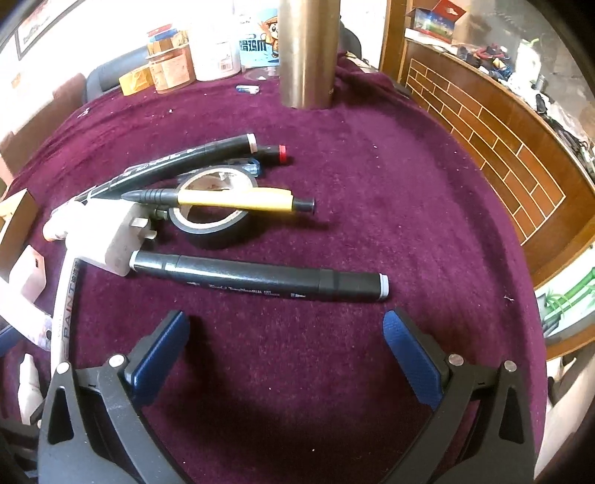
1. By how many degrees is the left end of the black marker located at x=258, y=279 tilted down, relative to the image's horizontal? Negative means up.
-7
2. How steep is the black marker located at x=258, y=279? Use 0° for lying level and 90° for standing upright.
1 degree
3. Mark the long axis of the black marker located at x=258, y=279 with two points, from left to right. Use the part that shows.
x=130, y=259 and x=388, y=290
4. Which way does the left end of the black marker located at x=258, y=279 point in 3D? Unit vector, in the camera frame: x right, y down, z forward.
x=-1.00, y=-0.10, z=0.01
